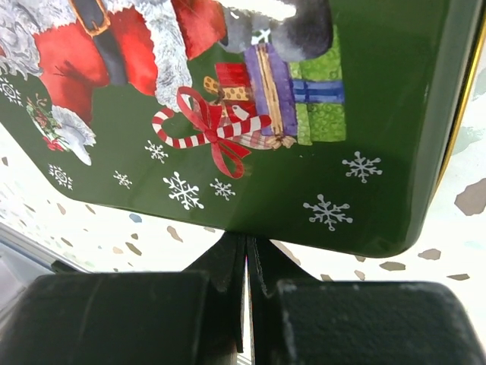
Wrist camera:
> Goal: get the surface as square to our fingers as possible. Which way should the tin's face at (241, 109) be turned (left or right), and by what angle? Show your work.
Normal (right, down, forward): (-0.38, 0.63, -0.68)
Fingers: (0.01, -0.76, 0.65)
Result: turn it 21 degrees right
